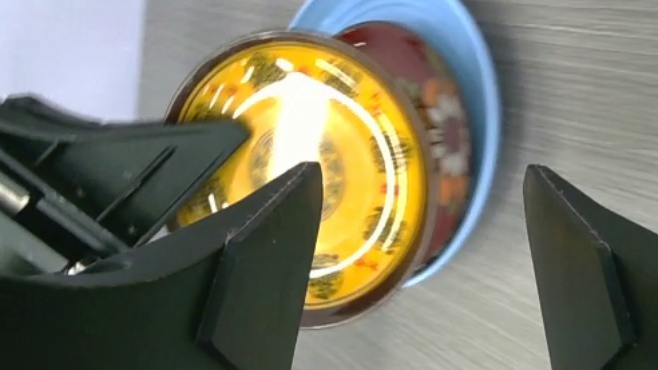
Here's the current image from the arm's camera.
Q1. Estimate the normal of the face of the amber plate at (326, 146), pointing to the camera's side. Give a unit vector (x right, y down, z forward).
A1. (-0.43, 0.25, -0.87)

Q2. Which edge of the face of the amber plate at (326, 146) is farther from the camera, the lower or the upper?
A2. lower

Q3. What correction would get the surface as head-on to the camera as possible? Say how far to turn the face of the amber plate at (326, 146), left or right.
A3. turn it 26° right

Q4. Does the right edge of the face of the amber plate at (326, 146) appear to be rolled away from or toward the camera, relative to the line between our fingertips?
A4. toward

